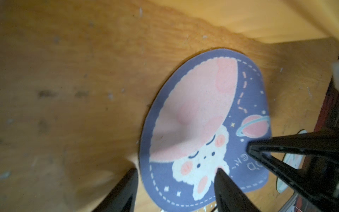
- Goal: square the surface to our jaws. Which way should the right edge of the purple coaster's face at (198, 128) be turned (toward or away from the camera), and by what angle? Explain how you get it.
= Normal (right, down, forward): [0.43, 0.23, -0.88]
Line between the fingertips: [1.00, 0.00, -0.01]
Result: turn it toward the camera by 26°
